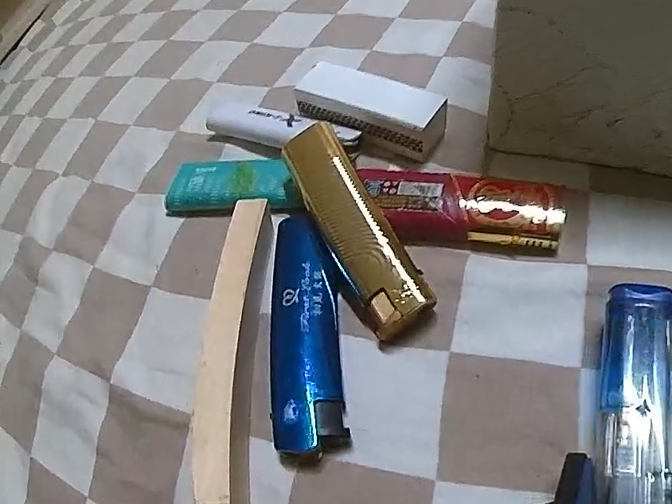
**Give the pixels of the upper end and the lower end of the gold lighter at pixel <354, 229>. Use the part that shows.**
<302, 132> and <413, 323>

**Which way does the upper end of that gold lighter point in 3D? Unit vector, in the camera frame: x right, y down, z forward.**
(-0.47, -0.76, 0.44)

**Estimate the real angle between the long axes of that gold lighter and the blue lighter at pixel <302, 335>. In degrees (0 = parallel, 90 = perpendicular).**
28 degrees

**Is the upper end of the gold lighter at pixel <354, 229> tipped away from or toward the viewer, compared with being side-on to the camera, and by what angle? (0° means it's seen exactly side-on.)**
away from the viewer by 29 degrees

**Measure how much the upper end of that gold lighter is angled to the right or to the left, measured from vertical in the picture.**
to the left by 30 degrees

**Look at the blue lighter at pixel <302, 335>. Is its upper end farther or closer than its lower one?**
farther

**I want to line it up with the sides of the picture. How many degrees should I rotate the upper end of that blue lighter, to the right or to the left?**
turn it to the right by 2 degrees

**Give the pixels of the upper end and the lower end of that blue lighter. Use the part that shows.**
<304, 214> and <314, 456>

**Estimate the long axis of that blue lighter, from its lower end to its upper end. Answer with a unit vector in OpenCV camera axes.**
(-0.03, -0.79, 0.62)

